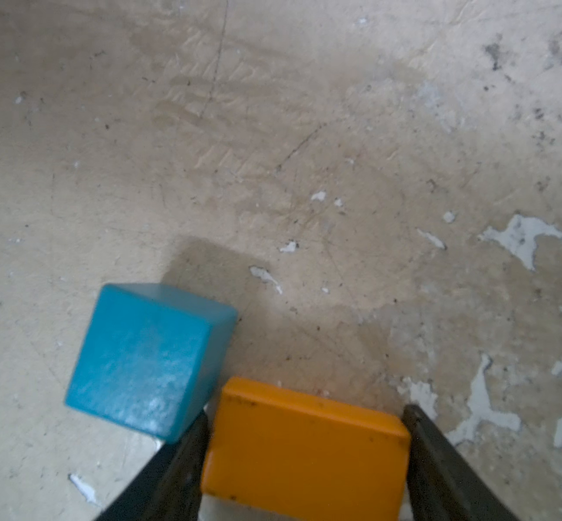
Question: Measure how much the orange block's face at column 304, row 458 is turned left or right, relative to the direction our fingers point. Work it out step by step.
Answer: Normal (right, down, forward): x=-0.10, y=-0.09, z=-0.99
Fingers: x=0.05, y=-0.46, z=0.89
Result: 2 degrees left

